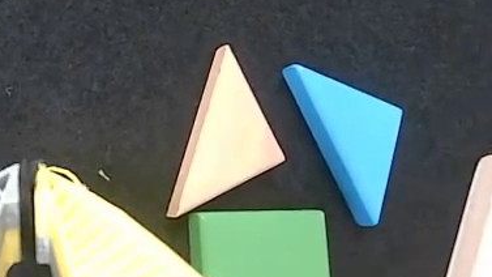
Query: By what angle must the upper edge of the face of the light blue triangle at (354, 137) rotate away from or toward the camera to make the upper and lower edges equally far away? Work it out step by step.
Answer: Normal (right, down, forward): [0.39, -0.11, -0.91]
Result: turn it 8° toward the camera
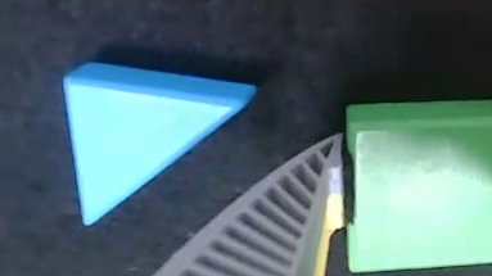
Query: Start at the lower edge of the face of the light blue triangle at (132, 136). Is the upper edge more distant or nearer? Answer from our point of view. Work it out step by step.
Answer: Normal (right, down, forward): [-0.23, 0.52, -0.82]
Result: nearer
